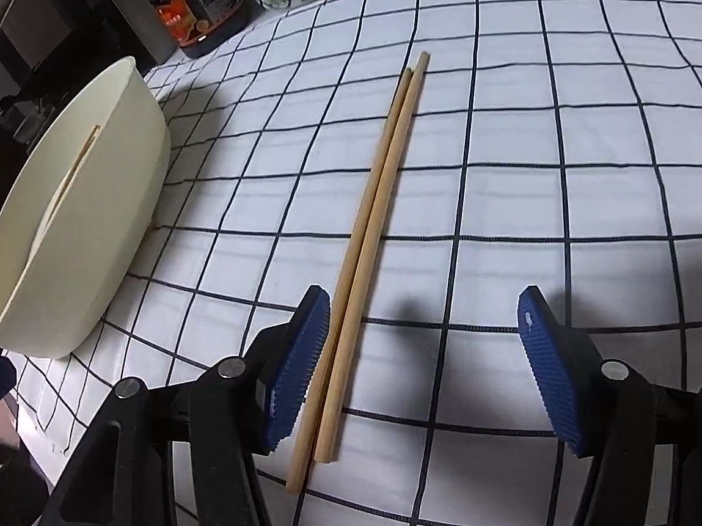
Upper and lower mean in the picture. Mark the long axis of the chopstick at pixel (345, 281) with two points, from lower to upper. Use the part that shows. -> (295, 494) and (409, 68)
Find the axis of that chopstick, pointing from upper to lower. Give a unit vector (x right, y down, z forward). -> x=-0.25, y=0.91, z=-0.34
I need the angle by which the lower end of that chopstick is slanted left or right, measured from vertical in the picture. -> Left by 15 degrees.
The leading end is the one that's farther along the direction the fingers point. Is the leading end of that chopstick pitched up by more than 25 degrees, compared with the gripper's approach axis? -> Yes.
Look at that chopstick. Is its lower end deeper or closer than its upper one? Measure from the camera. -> Closer.
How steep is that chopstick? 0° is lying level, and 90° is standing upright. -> 0 degrees.
